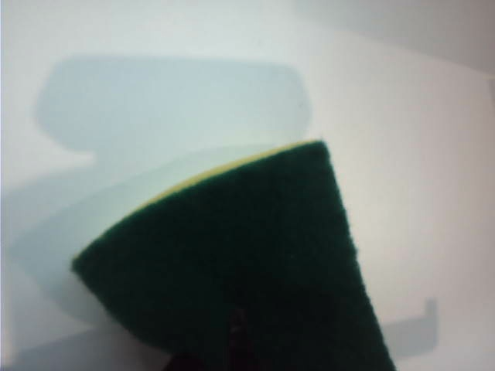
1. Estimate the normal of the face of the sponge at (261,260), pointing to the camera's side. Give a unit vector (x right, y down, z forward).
x=0.40, y=-0.06, z=-0.92
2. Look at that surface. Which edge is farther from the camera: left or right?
the right edge
